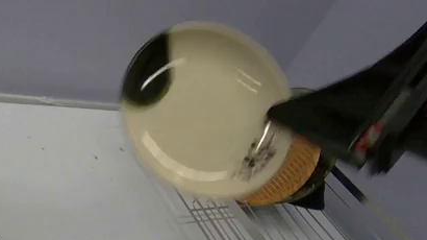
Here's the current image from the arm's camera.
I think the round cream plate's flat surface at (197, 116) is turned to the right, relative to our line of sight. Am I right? Yes.
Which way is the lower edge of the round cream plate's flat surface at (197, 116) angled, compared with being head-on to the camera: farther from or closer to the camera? Closer.
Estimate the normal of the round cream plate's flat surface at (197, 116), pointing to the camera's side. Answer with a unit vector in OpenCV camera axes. (0.43, -0.31, -0.85)
